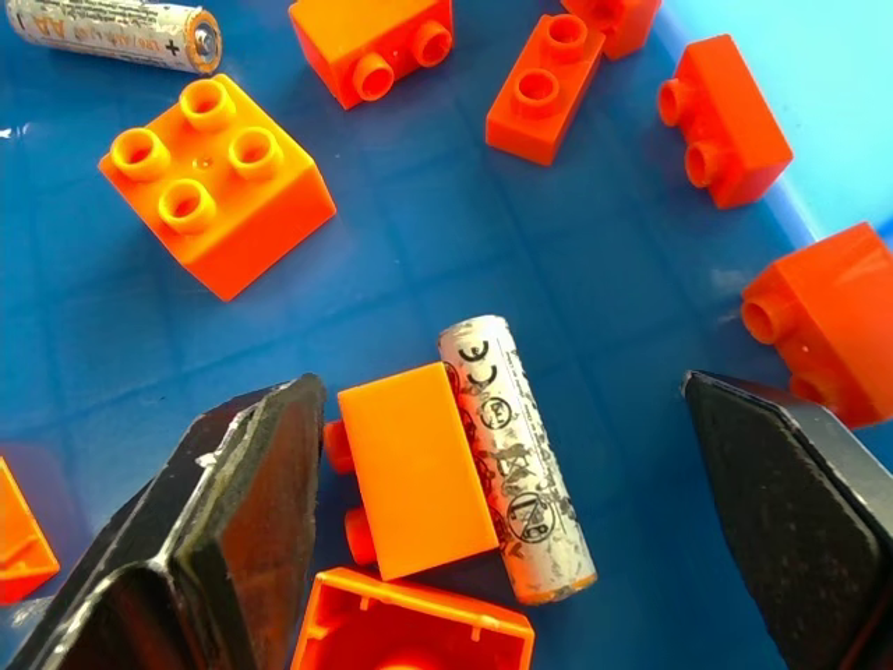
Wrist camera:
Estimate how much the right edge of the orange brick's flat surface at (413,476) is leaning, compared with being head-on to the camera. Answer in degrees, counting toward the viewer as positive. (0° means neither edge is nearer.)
8

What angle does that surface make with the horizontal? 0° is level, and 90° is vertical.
3°

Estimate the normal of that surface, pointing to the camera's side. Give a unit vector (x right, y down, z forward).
(-0.08, -0.26, -0.96)

